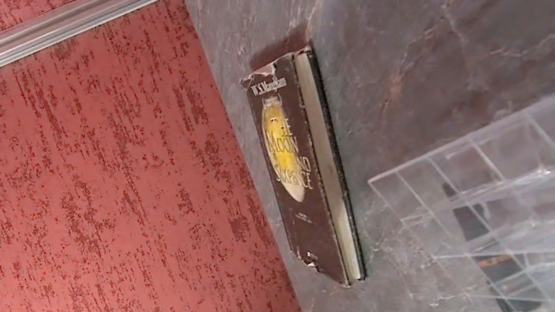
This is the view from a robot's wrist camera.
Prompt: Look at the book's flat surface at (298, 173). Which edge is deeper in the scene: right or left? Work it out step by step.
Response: Normal (right, down, forward): [-0.89, 0.34, -0.32]
Result: The left edge

